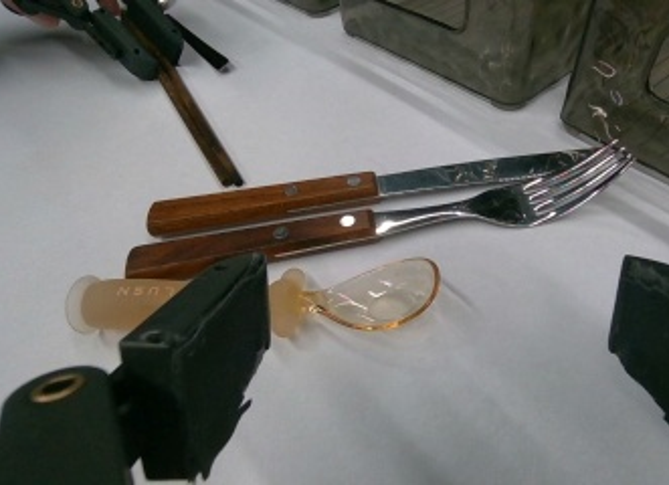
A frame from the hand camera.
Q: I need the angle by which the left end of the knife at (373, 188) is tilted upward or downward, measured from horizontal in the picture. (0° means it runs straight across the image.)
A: down by 8°
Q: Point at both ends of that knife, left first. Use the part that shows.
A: (146, 221) and (593, 156)
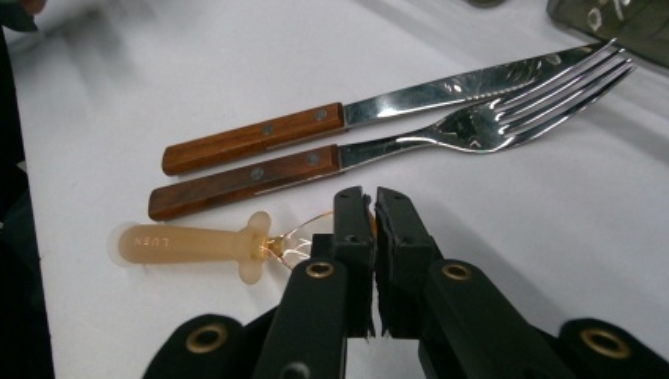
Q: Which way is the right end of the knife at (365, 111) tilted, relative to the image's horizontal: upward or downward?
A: up
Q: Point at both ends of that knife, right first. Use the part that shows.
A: (608, 51) and (160, 162)
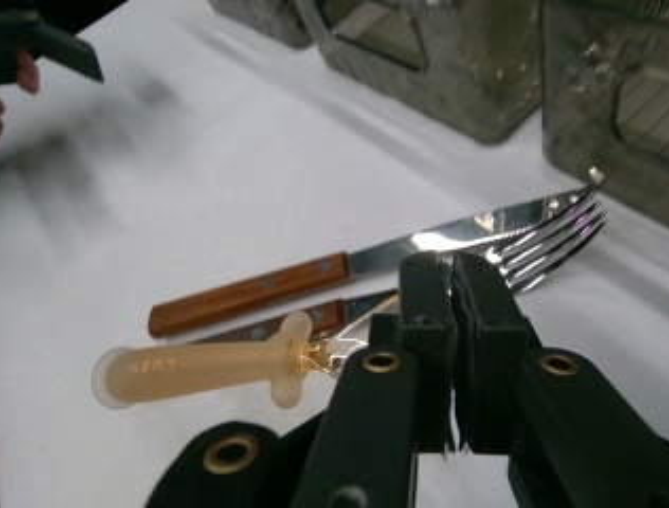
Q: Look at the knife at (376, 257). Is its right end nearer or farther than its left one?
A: nearer
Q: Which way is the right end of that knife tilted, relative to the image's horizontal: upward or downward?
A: up
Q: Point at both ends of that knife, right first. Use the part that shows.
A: (596, 195) and (146, 323)
